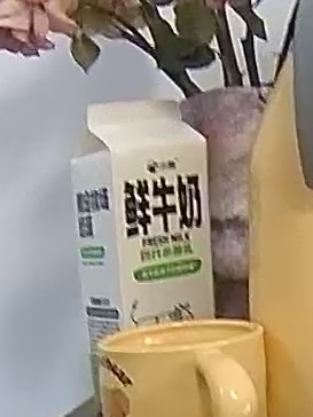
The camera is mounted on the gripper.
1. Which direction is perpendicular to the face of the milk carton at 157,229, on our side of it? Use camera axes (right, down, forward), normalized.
[0.44, -0.05, -0.90]
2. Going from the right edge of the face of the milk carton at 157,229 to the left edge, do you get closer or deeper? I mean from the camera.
Closer.
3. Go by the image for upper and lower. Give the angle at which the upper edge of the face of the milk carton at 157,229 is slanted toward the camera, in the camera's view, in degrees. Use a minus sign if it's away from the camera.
-2
